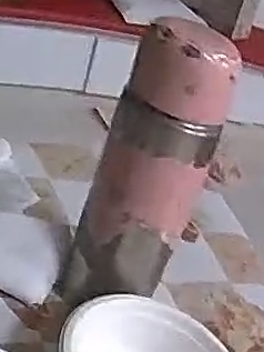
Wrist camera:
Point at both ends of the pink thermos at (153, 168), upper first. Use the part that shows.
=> (206, 19) and (92, 318)
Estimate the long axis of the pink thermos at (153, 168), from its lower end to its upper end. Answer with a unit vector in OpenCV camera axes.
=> (0.32, -0.81, -0.48)
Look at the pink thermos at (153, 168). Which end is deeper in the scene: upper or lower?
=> lower
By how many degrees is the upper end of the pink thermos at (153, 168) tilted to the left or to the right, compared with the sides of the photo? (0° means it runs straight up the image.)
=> right by 21°
